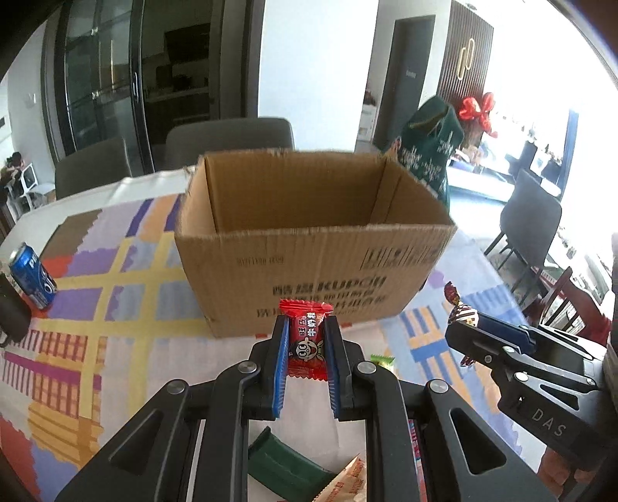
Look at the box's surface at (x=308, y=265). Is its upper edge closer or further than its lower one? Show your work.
Normal (right, down, forward): [0.19, 0.71, -0.68]
Result: Closer.
